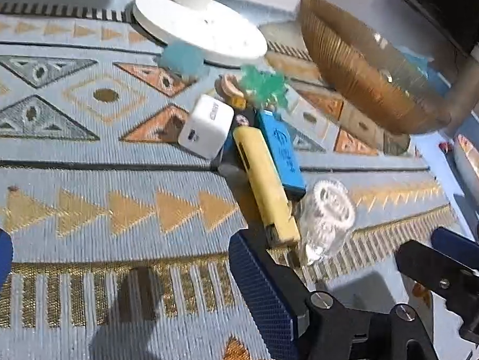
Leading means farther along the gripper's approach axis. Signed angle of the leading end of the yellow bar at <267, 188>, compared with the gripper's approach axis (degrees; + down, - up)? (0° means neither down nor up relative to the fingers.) -44
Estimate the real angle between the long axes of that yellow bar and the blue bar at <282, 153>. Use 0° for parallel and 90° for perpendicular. 18°
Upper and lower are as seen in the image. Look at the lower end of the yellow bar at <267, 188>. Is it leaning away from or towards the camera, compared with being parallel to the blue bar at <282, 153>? away
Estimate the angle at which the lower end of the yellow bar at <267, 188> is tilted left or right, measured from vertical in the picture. right by 20°
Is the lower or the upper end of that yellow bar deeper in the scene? upper
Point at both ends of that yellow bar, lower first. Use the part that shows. <289, 252> and <242, 125>
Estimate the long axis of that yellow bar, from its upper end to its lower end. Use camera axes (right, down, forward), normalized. [0.33, 0.89, -0.31]
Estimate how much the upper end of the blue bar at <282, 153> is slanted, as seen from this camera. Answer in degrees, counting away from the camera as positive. 38
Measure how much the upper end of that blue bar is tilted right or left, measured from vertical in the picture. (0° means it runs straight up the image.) left by 21°
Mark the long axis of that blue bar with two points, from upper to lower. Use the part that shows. <264, 108> and <299, 198>
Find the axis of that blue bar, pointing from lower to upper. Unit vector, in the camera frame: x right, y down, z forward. [-0.21, -0.79, 0.57]
